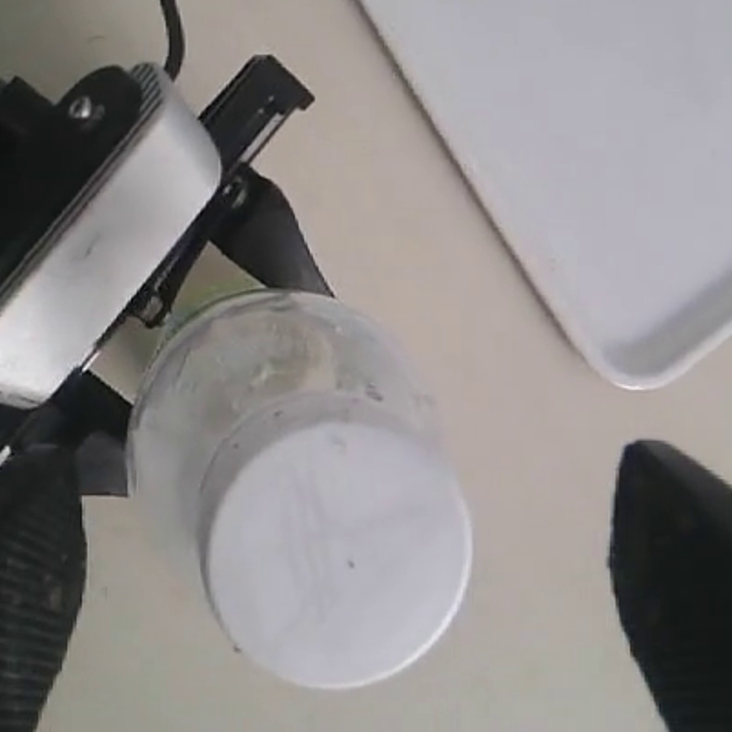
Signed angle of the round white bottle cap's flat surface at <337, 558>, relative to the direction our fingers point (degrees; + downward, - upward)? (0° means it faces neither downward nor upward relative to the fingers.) -29
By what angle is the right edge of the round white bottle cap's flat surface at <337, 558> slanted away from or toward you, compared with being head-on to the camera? away by 8 degrees
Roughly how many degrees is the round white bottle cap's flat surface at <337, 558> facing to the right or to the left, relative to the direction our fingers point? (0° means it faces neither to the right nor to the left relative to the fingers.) right by 8 degrees
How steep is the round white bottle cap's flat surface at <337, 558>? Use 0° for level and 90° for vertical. 7 degrees
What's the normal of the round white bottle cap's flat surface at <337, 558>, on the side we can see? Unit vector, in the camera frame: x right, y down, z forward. (0.17, -0.03, -0.99)
